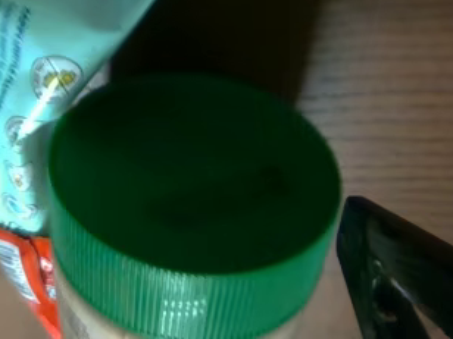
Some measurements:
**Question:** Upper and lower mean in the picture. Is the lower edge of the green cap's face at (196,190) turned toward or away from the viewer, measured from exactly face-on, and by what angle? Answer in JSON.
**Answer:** {"direction": "toward", "degrees": 35}

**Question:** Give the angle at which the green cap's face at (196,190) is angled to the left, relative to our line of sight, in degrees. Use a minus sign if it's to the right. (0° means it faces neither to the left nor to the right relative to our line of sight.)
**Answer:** -8

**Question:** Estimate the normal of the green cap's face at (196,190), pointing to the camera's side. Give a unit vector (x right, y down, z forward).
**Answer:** x=0.16, y=-0.61, z=-0.78

